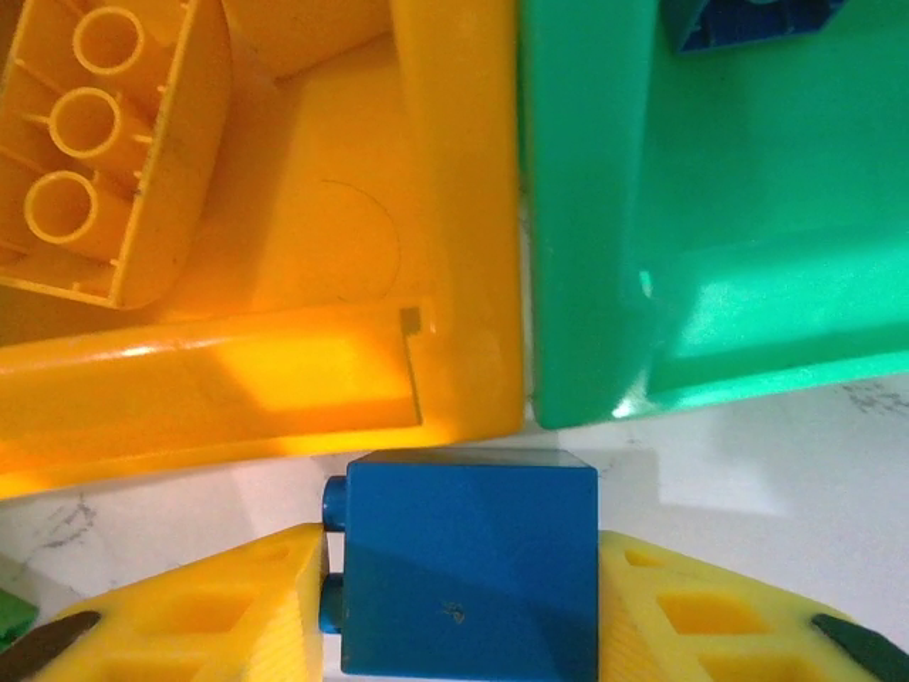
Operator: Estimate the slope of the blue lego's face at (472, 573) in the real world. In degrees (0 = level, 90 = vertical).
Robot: 5°
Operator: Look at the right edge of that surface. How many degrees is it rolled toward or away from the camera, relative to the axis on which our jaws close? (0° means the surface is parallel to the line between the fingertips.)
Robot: toward by 4°
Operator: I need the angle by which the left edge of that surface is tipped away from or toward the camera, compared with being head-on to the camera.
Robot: away by 3°
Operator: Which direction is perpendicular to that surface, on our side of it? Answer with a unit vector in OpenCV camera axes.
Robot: x=-0.08, y=-0.15, z=-0.98
